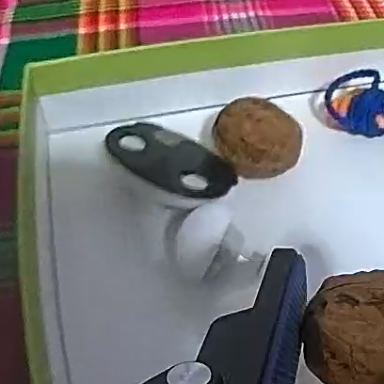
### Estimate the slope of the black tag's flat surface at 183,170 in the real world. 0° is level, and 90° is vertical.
22 degrees

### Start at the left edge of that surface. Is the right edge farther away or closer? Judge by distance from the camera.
farther away

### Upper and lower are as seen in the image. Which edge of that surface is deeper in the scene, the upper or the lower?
upper

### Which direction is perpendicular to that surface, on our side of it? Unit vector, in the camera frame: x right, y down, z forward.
x=0.28, y=-0.72, z=-0.63

